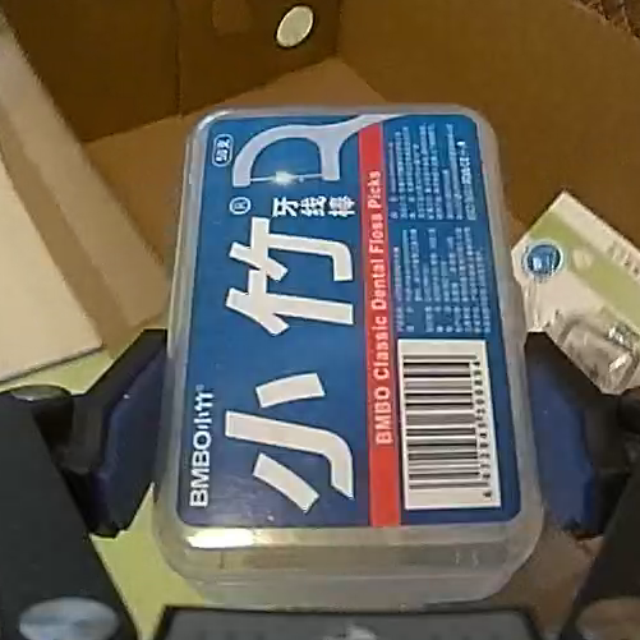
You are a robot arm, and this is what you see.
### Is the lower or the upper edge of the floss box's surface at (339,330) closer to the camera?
the lower edge

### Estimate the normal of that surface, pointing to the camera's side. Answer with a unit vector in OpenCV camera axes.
x=-0.02, y=-0.49, z=-0.87

